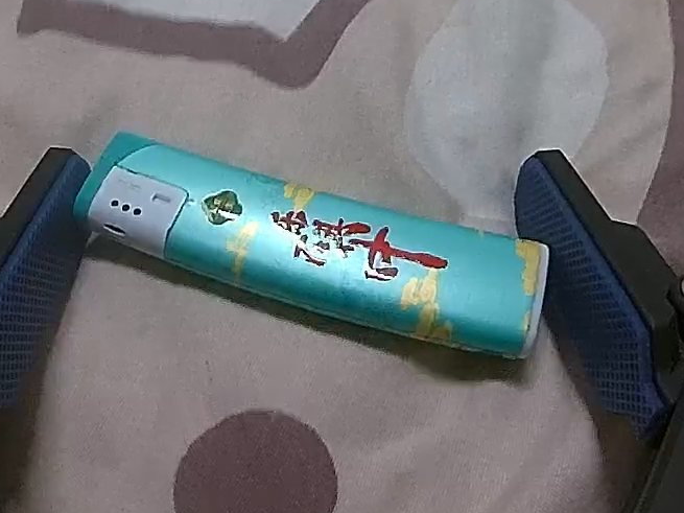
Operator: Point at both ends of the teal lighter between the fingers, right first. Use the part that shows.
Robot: <543, 312> and <88, 169>
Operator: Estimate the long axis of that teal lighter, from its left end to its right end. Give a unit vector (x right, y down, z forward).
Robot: (0.95, 0.30, -0.12)
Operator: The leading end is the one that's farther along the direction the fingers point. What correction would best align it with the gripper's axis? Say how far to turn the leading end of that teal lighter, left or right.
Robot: turn it right by 71 degrees
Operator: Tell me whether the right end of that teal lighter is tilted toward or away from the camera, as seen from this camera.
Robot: toward the camera
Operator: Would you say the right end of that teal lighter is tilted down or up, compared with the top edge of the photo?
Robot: down
